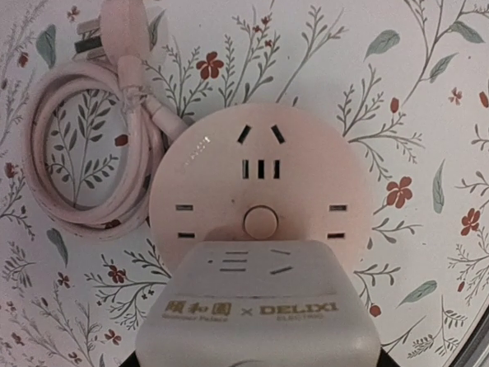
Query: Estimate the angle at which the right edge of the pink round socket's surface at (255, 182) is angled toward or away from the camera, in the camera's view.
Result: toward by 1 deg
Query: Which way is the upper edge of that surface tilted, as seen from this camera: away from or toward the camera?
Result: toward
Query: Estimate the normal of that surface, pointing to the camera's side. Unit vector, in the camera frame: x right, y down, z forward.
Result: (-0.05, 0.18, -0.98)
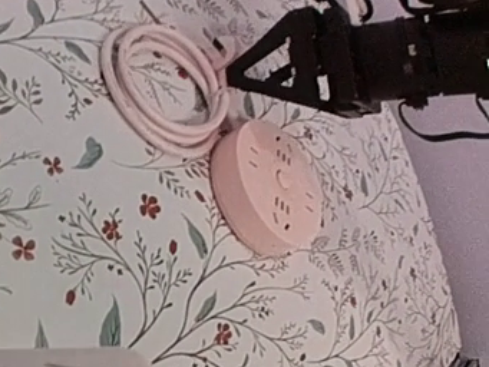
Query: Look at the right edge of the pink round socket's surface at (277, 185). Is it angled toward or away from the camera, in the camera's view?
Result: away
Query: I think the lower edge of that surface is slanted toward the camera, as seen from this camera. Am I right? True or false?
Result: true
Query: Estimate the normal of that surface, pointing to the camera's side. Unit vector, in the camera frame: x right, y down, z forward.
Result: (0.72, -0.36, -0.59)
